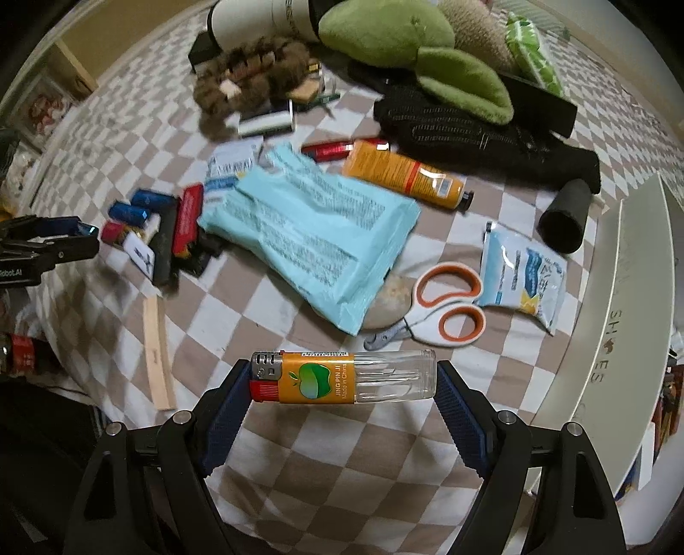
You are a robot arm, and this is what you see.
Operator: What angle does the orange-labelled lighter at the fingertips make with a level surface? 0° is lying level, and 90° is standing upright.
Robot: 8 degrees
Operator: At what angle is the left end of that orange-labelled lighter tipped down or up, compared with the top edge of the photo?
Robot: 2 degrees down
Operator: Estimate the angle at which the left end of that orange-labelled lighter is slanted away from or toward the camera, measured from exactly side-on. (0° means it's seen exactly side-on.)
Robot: 7 degrees toward
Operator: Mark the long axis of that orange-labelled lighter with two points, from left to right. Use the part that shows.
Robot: (249,379) and (438,372)
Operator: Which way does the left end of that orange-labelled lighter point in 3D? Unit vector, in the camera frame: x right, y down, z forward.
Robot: [-0.99, -0.01, -0.11]
